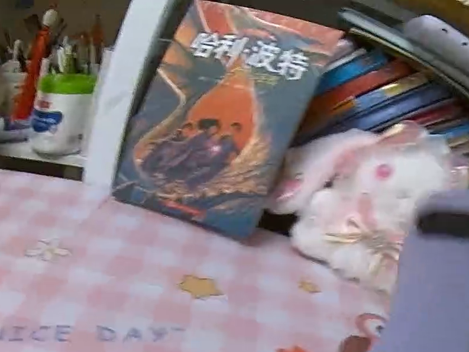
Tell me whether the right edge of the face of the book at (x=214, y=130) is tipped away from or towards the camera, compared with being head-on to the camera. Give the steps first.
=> Normal (right, down, forward): x=-0.26, y=-0.05, z=-0.96
Result: Towards the camera.
